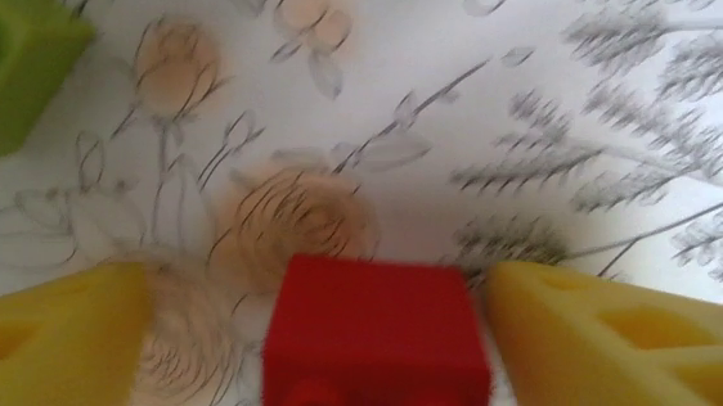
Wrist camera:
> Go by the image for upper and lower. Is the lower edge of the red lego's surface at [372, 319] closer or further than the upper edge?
Closer.
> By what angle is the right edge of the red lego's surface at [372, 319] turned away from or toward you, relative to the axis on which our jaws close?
Away from me by 2 deg.
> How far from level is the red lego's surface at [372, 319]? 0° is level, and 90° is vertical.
87 deg.
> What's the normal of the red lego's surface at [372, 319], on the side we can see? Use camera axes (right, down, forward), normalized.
[0.05, -0.92, -0.39]
